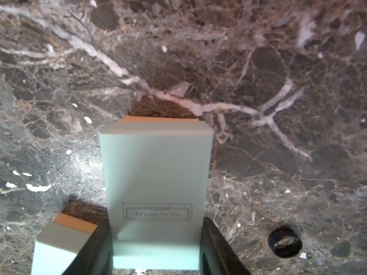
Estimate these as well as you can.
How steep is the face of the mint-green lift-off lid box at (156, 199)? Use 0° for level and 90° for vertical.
3°.
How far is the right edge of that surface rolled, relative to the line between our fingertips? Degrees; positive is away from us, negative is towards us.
0
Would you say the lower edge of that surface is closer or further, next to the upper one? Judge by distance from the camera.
Further.
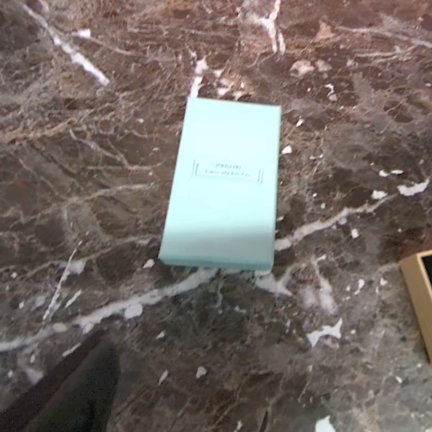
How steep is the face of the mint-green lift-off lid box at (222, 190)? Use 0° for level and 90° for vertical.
0°.
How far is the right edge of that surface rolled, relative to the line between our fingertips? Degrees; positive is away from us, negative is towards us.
7
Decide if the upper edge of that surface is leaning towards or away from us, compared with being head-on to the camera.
Away from us.
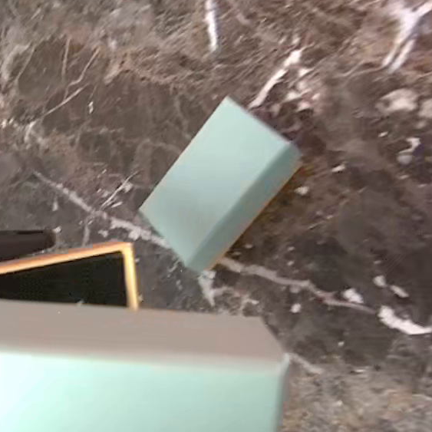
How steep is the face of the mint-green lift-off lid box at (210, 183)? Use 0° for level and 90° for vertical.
0°.
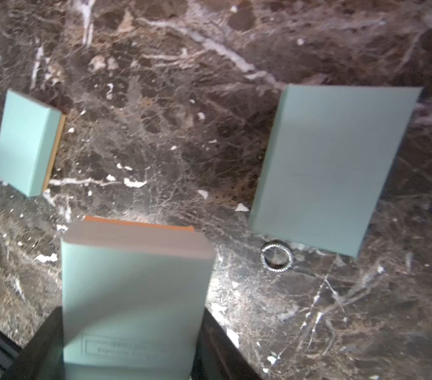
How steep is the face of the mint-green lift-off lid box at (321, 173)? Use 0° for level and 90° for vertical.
2°.
